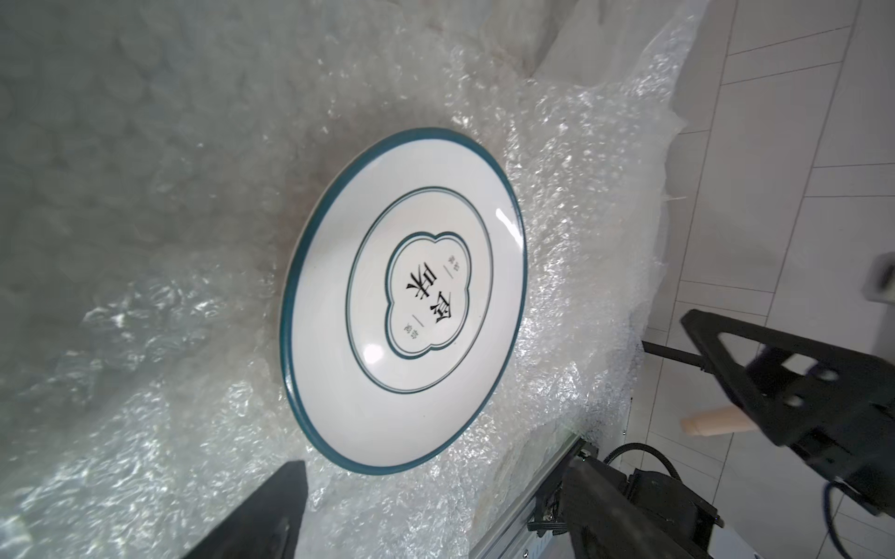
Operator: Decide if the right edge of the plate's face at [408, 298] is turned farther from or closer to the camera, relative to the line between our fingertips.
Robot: farther
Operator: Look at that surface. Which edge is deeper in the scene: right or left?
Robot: right
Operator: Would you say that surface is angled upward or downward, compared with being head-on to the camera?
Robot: down
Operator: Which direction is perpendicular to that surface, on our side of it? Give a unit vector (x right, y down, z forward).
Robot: [0.70, 0.20, -0.69]
